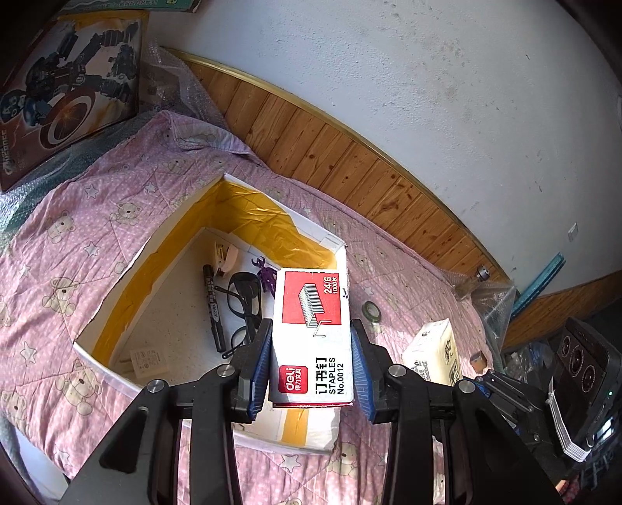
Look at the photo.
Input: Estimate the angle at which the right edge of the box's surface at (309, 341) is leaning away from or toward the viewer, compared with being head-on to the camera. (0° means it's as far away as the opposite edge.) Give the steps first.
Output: Normal (right, down, forward): x=0.04, y=-0.57, z=-0.82
Result: 2° away from the viewer
